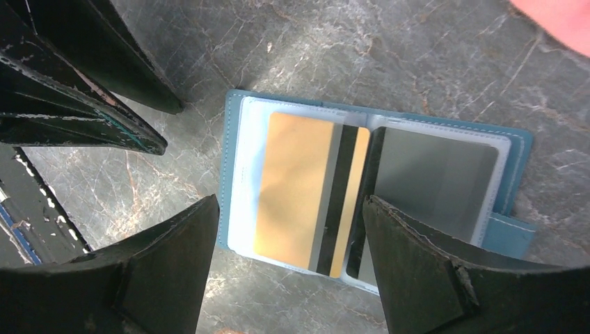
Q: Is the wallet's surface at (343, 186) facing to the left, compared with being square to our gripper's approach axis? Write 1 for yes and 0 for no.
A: 1
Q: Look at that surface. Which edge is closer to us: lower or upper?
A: Upper
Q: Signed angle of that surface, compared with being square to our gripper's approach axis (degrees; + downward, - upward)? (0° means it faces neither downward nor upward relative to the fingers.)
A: -40
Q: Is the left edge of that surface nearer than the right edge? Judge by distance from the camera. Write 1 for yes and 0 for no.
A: 0
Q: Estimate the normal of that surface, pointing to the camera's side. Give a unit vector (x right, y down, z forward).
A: [-0.30, 0.18, -0.94]
